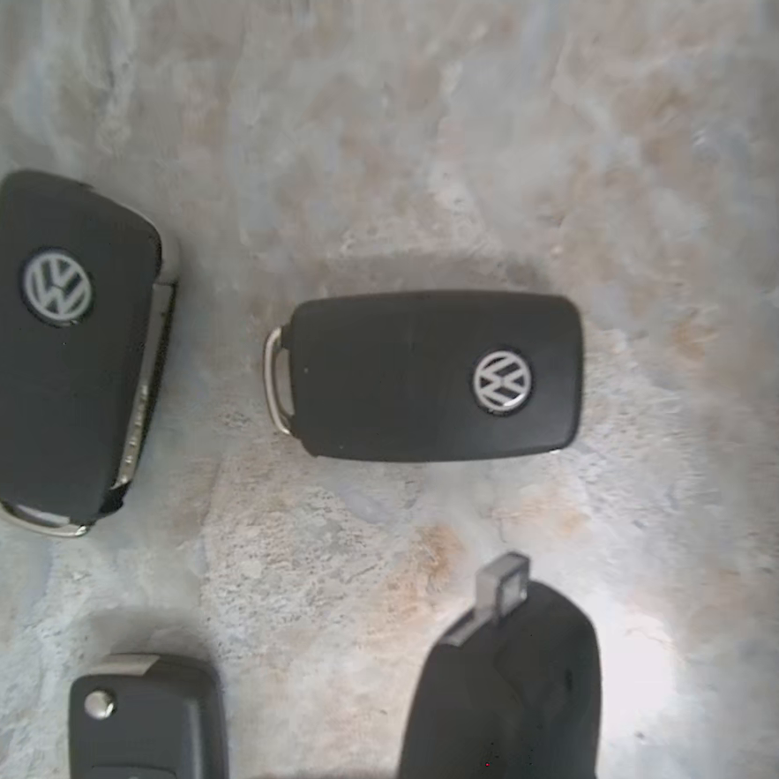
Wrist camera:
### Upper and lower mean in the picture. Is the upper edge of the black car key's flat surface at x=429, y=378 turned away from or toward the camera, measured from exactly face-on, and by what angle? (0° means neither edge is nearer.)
toward by 4°

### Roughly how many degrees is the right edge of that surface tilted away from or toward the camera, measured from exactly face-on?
toward by 7°

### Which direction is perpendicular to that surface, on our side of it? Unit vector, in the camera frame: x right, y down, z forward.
[-0.18, 0.09, -0.98]

